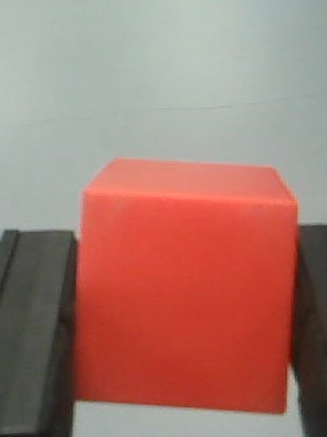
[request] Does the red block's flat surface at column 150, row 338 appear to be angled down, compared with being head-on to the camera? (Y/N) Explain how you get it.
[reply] Normal (right, down, forward): (0.12, 0.26, -0.96)
Result: Y
